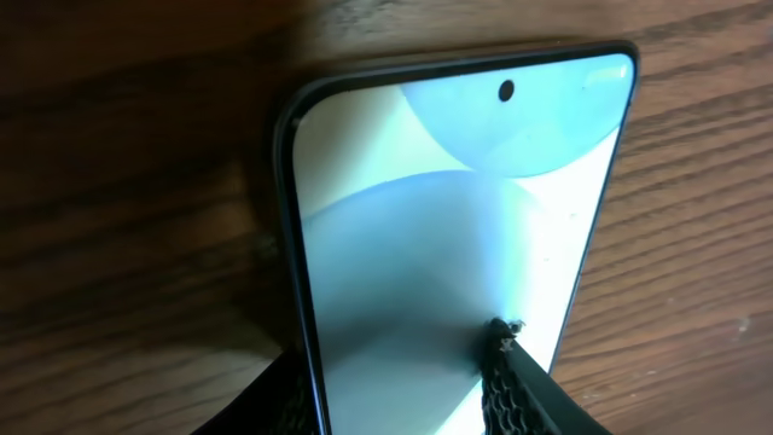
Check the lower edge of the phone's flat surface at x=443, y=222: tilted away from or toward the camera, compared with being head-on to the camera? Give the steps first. Normal (right, down, forward): x=0.35, y=0.43, z=-0.83
Result: away from the camera
